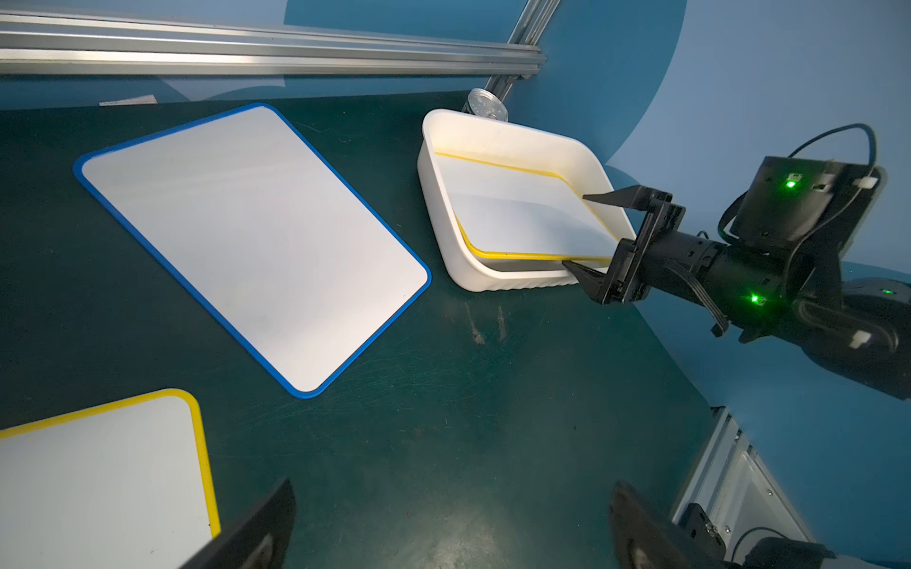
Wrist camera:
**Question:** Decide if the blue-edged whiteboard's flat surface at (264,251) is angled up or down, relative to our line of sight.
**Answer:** up

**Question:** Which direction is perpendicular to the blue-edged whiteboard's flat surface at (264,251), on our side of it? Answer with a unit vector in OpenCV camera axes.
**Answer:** (0.42, -0.42, -0.80)

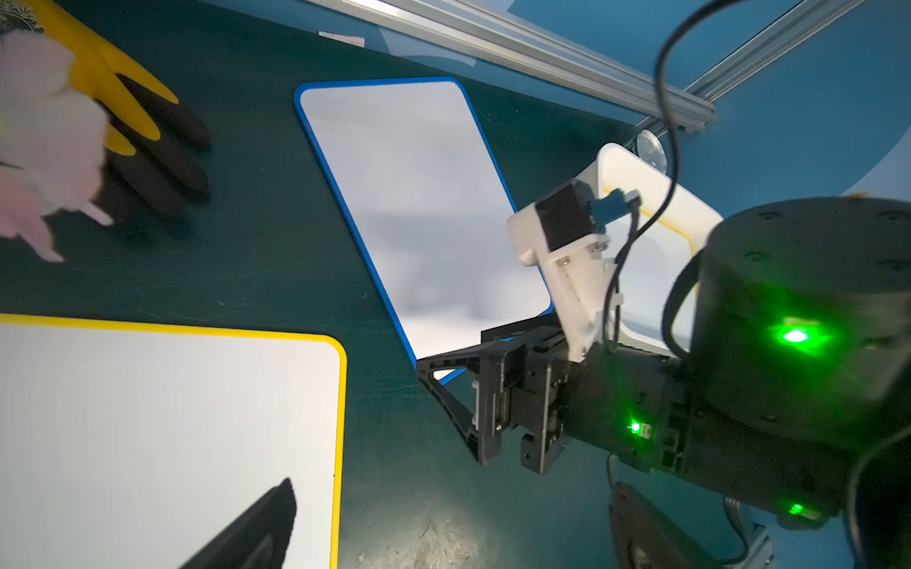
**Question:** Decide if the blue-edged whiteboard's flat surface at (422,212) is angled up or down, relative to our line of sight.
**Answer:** up

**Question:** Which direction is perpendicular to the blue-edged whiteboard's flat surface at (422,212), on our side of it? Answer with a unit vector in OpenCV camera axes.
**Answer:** (0.48, -0.23, -0.85)

